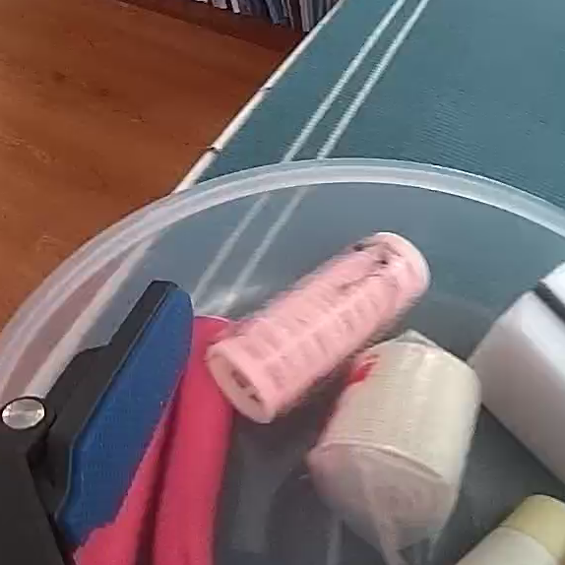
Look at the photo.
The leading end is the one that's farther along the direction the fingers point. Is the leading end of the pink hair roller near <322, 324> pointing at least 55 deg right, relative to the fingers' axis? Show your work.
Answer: Ends: right <416, 248>; left <226, 397>
Axis, left to right (right, down, forward): [0.73, -0.52, 0.45]
Fingers: [0.15, -0.50, 0.86]
Result: no
